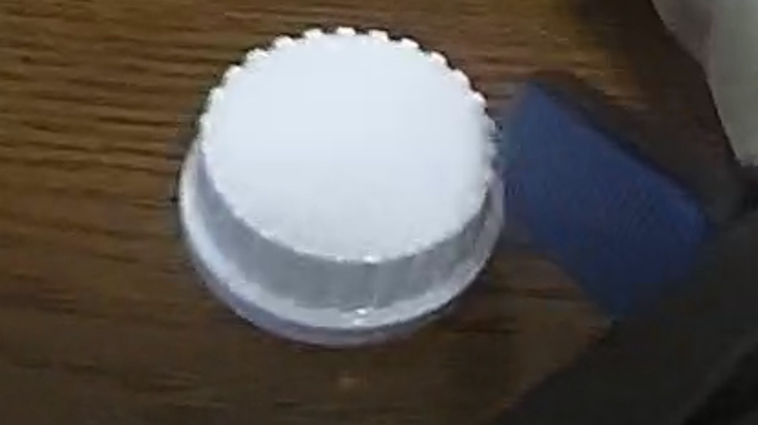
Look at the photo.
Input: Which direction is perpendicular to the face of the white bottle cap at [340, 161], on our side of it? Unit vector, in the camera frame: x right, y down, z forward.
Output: [0.10, -0.55, -0.83]
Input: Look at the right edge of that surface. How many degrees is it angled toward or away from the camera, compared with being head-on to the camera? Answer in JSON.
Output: {"direction": "away", "degrees": 6}
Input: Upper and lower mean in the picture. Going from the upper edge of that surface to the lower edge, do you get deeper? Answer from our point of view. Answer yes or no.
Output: No
